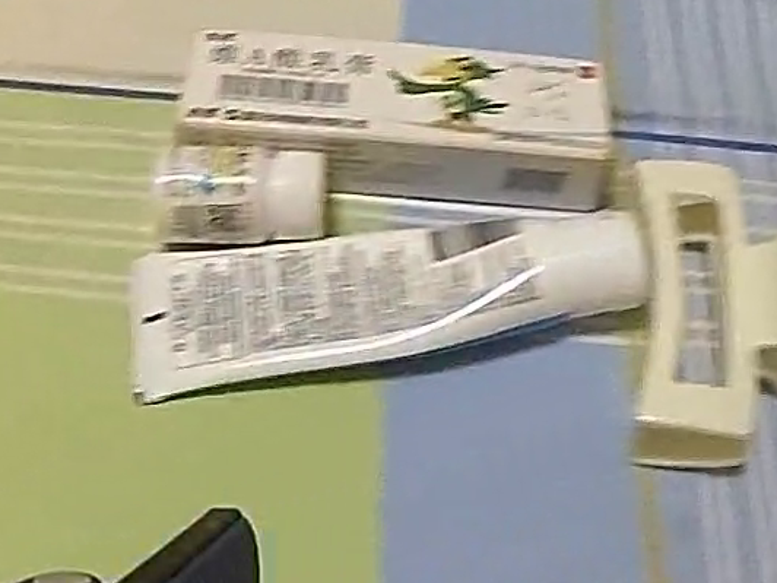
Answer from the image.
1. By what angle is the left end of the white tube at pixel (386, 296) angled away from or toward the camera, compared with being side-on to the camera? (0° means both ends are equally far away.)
4 deg away
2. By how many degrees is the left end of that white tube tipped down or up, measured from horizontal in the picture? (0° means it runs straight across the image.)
9 deg down
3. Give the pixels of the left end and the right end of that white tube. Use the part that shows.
(126, 338) and (646, 254)
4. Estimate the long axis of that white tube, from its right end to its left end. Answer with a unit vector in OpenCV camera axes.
[-0.99, 0.16, 0.06]
